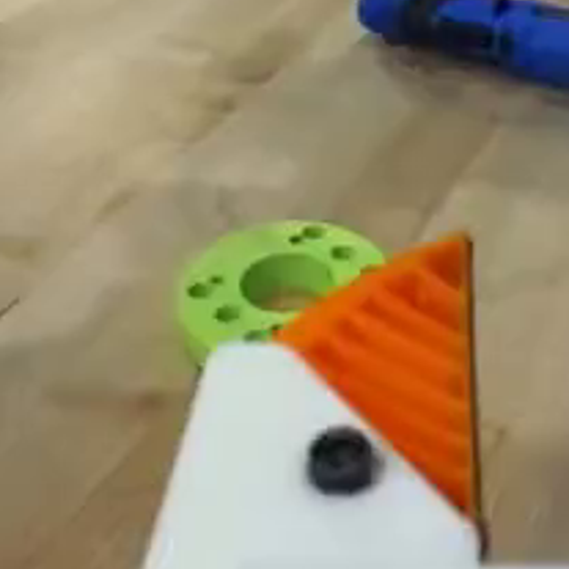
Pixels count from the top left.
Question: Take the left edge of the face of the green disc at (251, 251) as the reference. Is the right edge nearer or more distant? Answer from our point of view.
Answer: Nearer

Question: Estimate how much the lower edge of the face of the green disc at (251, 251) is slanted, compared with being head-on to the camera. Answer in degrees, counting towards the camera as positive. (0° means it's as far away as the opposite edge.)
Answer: 53

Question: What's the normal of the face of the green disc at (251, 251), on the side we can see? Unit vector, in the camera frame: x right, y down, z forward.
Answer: [-0.09, -0.77, -0.63]

